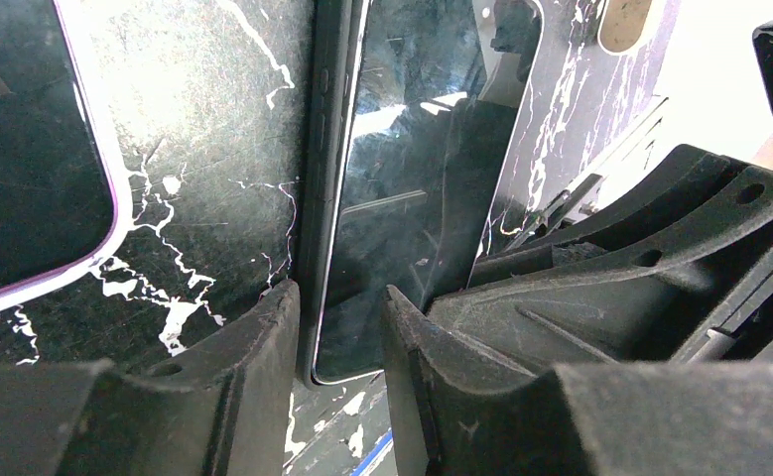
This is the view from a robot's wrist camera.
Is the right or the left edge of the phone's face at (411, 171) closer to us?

left

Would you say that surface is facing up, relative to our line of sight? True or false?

false

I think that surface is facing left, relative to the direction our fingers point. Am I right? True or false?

false

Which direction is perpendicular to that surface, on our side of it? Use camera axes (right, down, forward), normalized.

[0.61, 0.40, -0.69]

